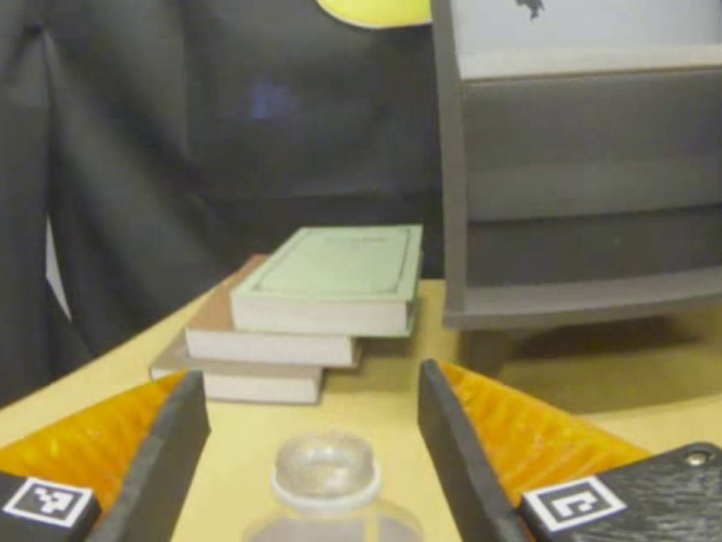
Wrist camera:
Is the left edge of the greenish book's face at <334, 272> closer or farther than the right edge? farther
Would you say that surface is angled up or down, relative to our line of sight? up
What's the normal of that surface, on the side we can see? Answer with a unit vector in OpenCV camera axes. (-0.08, -0.92, -0.40)
